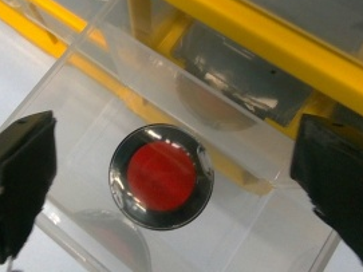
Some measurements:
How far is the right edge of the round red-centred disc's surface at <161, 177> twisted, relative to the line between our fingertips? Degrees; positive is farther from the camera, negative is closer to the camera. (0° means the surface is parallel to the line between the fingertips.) -6
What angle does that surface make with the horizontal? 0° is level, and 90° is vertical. 4°
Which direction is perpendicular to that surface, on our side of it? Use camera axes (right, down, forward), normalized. (0.02, -0.17, -0.99)
